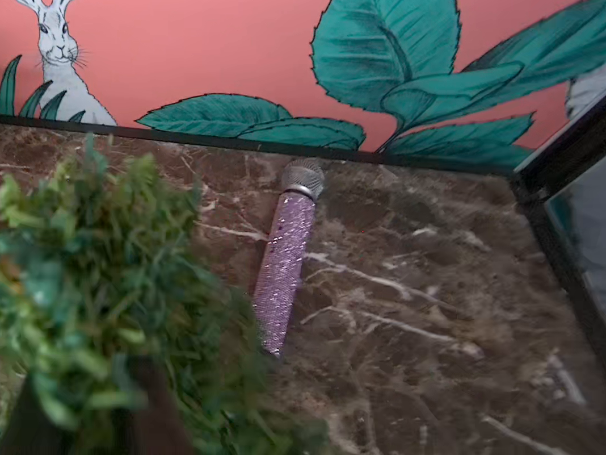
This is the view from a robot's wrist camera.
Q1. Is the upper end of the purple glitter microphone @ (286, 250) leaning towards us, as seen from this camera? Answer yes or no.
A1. No

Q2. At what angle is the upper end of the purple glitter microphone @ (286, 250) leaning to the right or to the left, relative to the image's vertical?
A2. Right by 13 degrees

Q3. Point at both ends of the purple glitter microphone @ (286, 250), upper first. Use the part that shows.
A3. (307, 158) and (263, 349)

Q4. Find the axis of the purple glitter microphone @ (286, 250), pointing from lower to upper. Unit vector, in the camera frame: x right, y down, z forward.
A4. [0.22, -0.84, 0.50]

